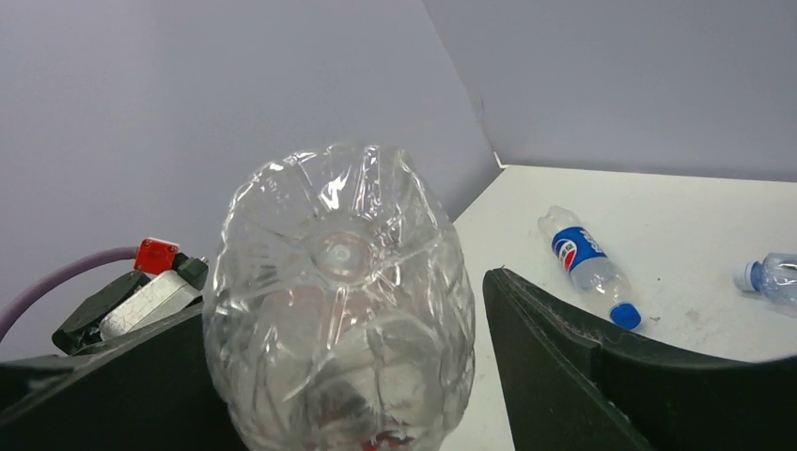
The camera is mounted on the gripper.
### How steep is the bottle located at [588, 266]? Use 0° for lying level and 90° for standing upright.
10°.

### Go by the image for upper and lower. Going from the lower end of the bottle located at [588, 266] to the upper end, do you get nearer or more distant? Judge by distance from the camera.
More distant.

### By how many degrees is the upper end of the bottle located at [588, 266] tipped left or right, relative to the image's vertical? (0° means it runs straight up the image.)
36° left.

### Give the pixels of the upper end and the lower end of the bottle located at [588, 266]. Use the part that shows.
[547, 209] and [633, 328]

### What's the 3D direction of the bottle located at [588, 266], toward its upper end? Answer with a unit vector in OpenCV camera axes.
[-0.15, -0.62, 0.77]

